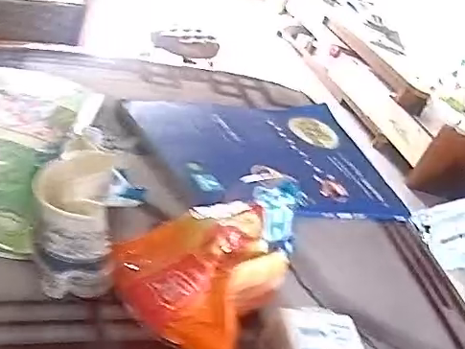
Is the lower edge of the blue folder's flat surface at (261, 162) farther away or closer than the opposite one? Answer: Closer
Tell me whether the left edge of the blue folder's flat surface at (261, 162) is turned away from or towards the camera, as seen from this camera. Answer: Towards
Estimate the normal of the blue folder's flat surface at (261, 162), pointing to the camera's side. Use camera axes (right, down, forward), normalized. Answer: x=0.36, y=-0.80, z=-0.48
